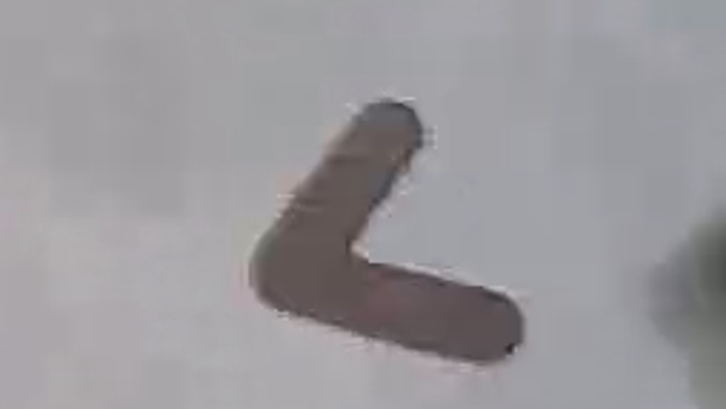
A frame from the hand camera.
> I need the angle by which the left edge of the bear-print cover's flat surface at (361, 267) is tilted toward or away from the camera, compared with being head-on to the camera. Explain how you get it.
Normal (right, down, forward): [0.09, -0.65, -0.75]
Result: Toward by 6 deg
